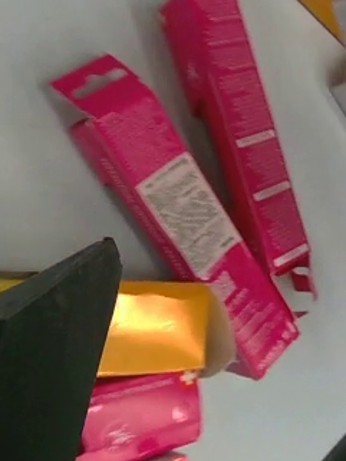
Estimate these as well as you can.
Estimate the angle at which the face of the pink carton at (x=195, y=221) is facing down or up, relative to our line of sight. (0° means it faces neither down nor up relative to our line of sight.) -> 6 degrees up
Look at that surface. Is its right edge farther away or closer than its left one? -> Farther away
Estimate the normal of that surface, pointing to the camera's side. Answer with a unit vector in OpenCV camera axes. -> x=0.49, y=-0.08, z=-0.87
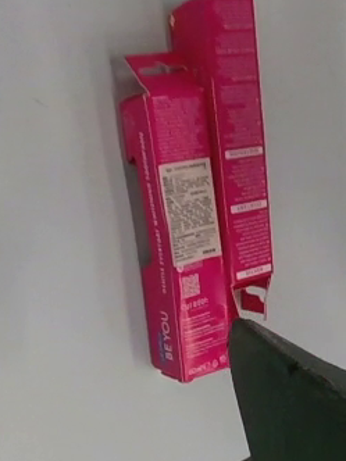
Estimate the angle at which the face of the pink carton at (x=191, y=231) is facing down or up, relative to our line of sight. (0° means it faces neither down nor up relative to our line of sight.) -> 1 degree down
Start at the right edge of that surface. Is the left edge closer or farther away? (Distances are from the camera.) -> Closer
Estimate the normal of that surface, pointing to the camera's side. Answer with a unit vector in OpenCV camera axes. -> x=0.62, y=0.01, z=-0.79
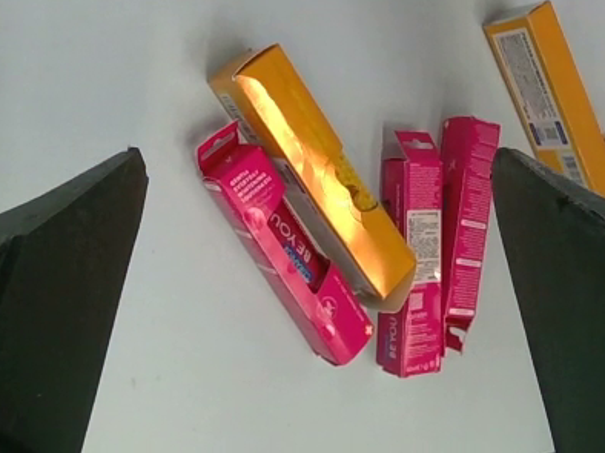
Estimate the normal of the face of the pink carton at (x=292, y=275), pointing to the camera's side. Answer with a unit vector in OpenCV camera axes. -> x=0.48, y=0.10, z=-0.87
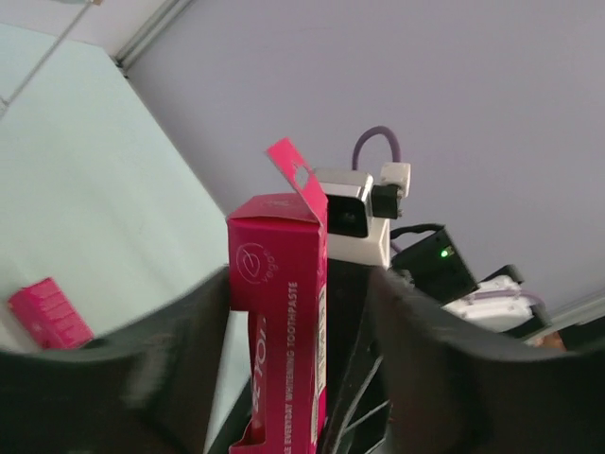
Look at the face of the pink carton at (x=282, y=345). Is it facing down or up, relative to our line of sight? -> Down
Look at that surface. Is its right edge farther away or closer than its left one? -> Closer
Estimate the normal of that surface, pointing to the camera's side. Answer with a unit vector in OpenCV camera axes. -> x=-0.07, y=0.23, z=-0.97
